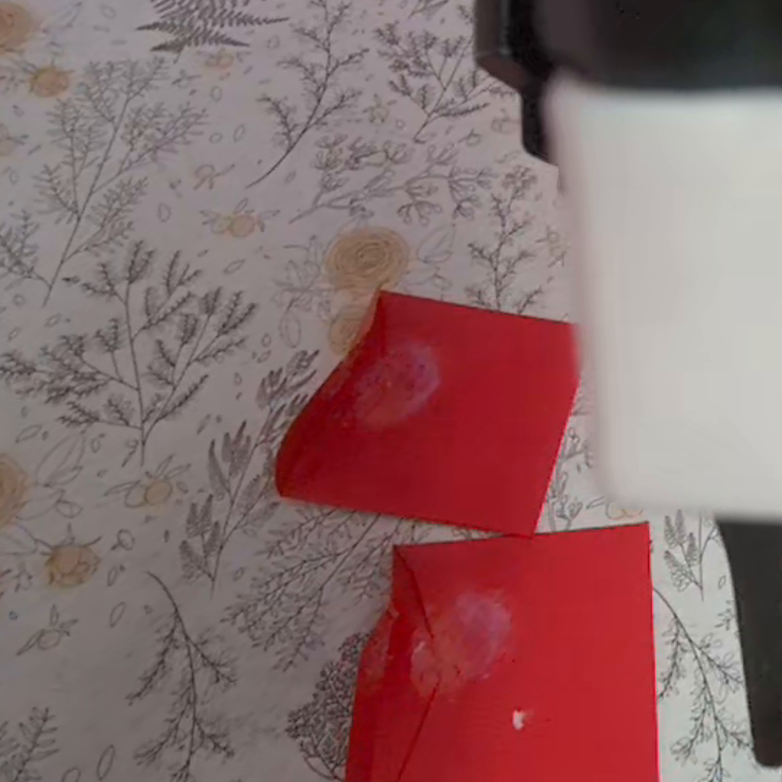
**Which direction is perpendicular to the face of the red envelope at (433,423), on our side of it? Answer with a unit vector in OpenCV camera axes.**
x=-0.30, y=-0.49, z=-0.82

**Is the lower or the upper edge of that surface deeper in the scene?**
the upper edge

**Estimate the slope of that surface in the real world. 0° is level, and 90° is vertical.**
1°

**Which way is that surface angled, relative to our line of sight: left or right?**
left

